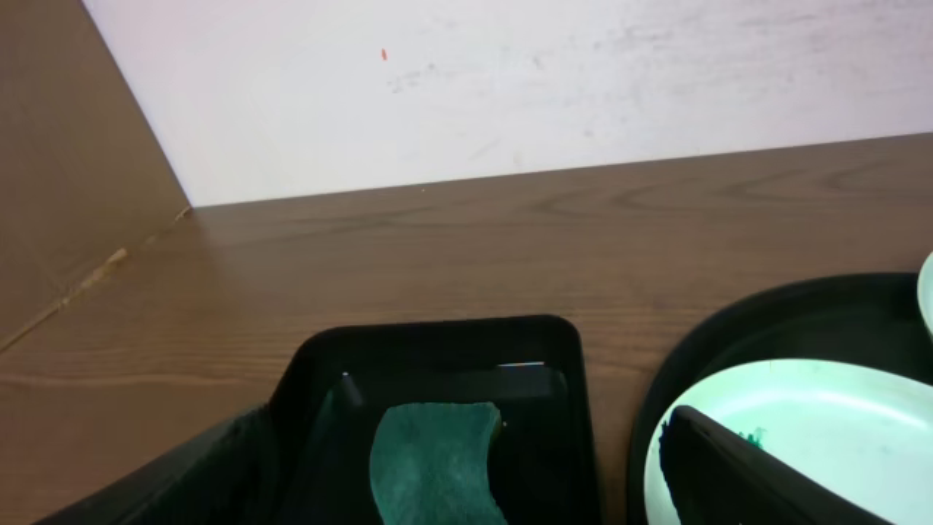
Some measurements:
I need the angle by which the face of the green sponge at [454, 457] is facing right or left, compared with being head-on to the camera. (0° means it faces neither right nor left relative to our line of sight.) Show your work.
Normal (right, down, forward): [-0.06, -0.77, -0.64]
Result: 5° left

